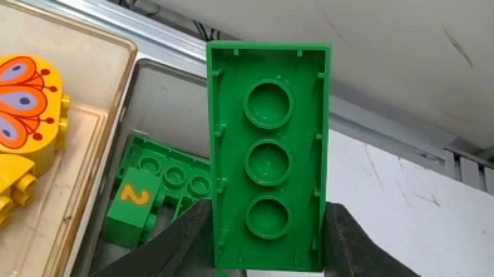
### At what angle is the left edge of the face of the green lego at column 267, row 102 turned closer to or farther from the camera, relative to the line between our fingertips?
3 degrees closer

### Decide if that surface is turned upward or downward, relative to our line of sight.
down

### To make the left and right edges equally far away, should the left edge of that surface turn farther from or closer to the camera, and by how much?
0 degrees

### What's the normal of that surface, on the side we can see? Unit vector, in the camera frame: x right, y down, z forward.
x=-0.04, y=0.21, z=-0.98

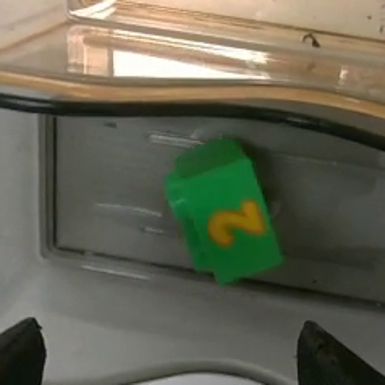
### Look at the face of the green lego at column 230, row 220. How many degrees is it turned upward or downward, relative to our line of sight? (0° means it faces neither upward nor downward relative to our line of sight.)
20 degrees down

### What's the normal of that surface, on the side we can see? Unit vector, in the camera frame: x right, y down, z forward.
x=0.02, y=0.30, z=-0.95

